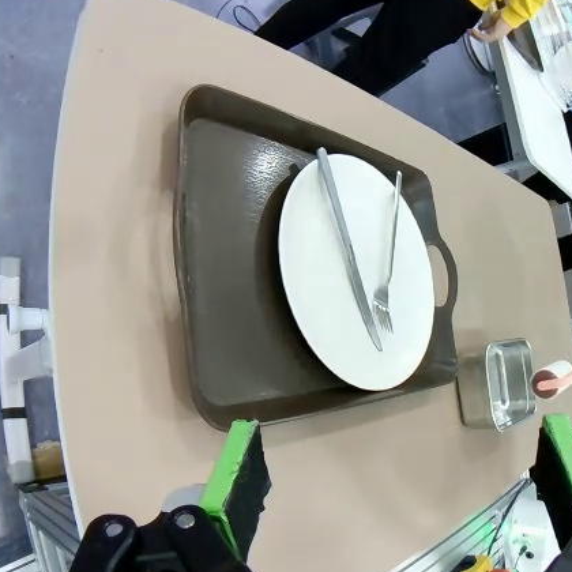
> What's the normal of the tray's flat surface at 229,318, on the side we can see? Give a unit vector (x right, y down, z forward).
(0.61, -0.16, -0.78)
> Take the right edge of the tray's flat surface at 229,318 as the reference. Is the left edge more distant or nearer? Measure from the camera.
nearer
